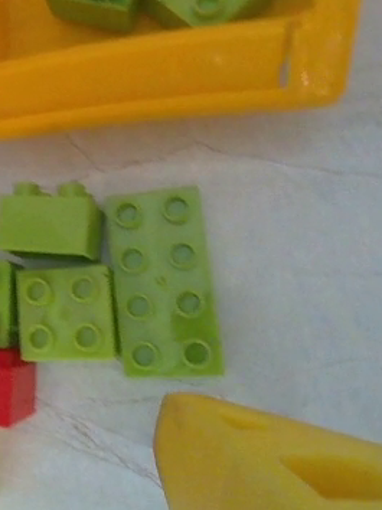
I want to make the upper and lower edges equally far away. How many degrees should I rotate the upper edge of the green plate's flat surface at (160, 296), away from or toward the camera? turn it toward the camera by 4°
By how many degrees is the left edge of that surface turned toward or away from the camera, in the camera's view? away from the camera by 3°
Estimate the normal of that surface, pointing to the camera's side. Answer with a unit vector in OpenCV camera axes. (0.00, -0.14, -0.99)
